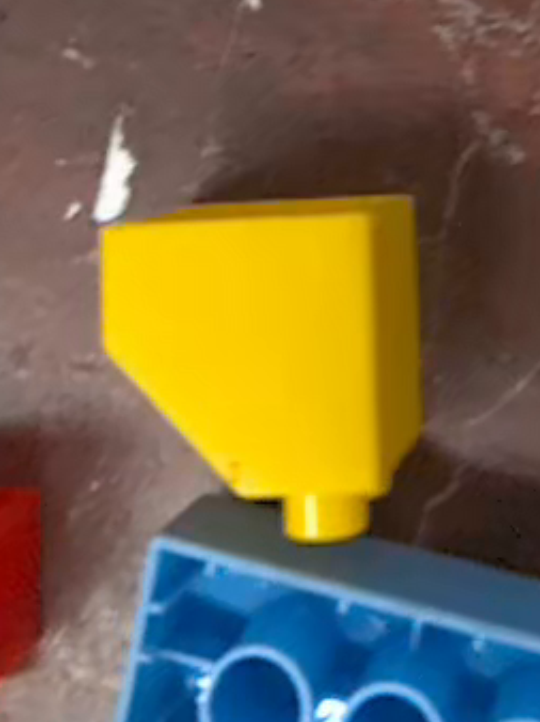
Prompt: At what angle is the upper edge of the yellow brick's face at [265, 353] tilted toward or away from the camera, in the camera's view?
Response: Toward the camera by 9 degrees.

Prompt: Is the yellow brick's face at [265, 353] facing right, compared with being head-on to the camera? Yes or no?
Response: No.

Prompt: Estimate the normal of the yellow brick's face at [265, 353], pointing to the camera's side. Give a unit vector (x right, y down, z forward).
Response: [-0.25, 0.15, -0.96]

